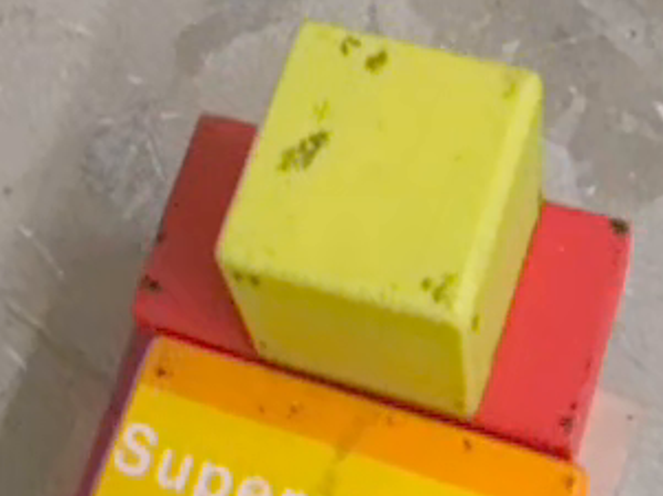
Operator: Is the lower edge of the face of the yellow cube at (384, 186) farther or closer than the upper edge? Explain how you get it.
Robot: Normal (right, down, forward): [-0.12, -0.40, -0.91]
Result: Closer
